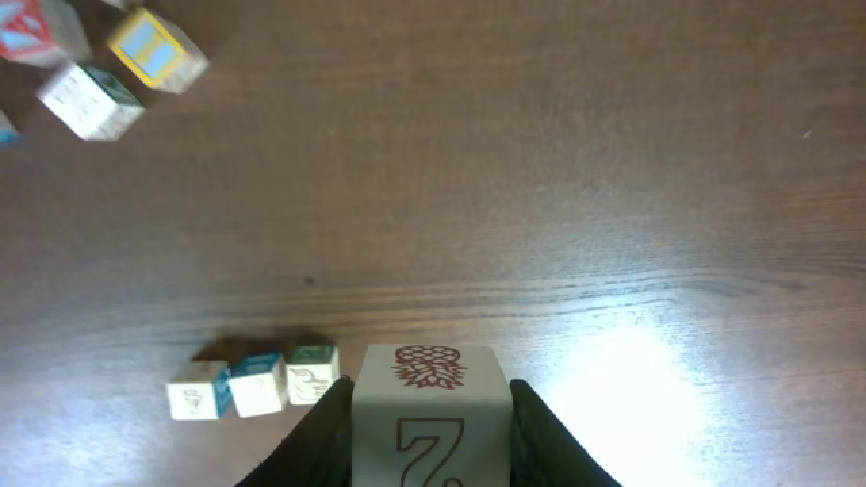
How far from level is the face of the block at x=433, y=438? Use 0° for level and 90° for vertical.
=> 8°
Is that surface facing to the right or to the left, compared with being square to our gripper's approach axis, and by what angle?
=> right by 2°
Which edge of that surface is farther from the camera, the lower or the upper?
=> lower
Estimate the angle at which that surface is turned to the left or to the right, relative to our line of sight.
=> right by 3°
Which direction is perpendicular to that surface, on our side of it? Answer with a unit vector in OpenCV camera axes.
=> [0.04, 0.11, -0.99]
